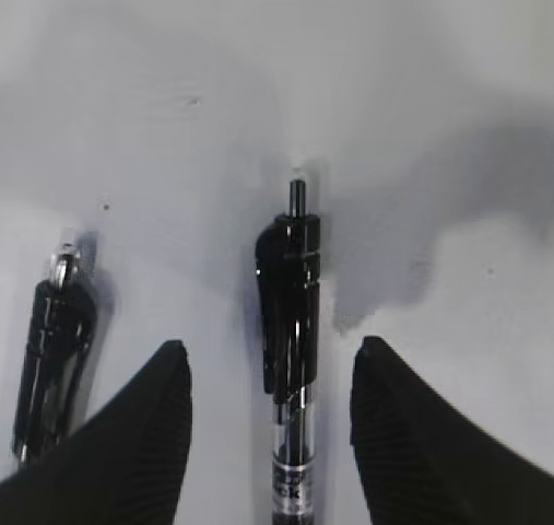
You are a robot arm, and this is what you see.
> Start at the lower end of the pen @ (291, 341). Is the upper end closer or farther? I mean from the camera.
Closer
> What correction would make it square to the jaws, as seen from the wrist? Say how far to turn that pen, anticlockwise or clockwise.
Turn it 1 degree clockwise
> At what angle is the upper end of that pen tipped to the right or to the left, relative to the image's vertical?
0 degrees
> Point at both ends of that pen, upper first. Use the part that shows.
(291, 179) and (291, 524)
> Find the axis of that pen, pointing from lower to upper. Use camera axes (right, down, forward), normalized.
x=-0.01, y=-0.95, z=-0.32
